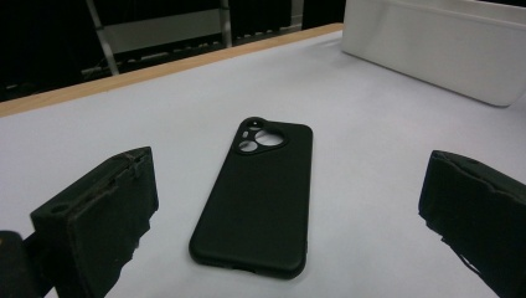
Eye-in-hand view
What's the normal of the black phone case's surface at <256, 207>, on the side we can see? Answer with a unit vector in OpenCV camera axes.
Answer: [0.01, -0.77, -0.63]
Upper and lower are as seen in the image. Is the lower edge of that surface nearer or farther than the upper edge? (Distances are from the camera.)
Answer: Nearer.
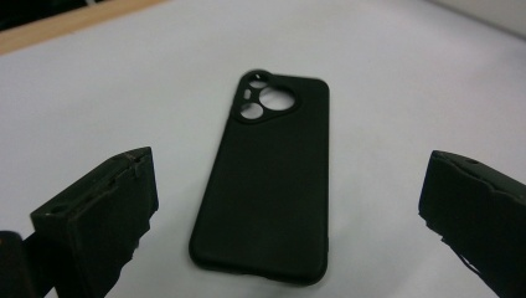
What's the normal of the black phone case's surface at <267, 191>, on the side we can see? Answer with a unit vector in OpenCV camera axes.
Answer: [0.00, -0.59, -0.81]
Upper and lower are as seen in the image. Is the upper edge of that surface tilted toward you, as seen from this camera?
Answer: No.
